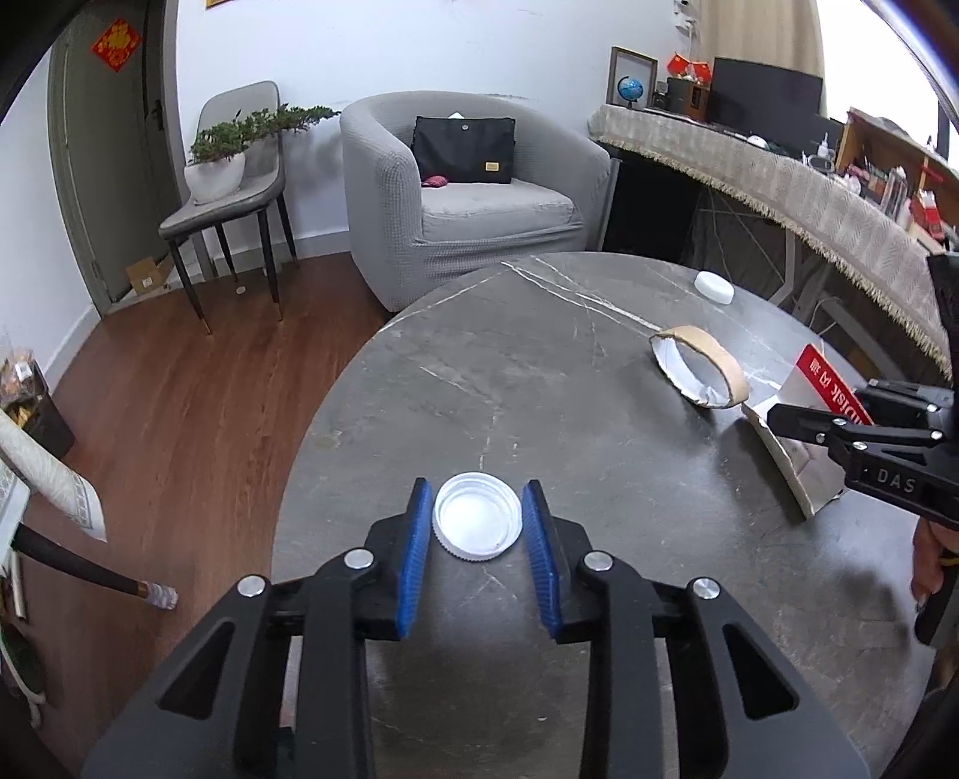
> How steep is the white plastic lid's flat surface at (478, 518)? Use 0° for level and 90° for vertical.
8°.
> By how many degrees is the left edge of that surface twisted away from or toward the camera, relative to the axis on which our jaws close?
Toward by 5°.
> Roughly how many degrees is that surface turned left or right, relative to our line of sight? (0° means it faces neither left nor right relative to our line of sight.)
Right by 6°.
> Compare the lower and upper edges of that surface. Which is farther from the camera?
Upper.
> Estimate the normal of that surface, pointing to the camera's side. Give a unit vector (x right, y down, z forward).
(0.10, -0.58, -0.81)
